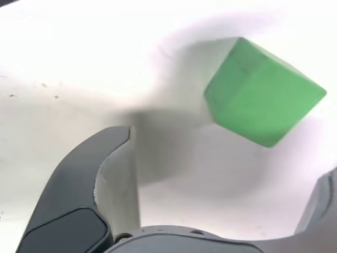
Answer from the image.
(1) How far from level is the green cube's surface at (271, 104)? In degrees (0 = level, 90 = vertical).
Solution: 4 deg
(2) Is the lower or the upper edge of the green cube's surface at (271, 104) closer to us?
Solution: upper
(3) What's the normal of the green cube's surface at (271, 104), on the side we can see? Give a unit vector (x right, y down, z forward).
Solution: (-0.02, 0.48, -0.88)
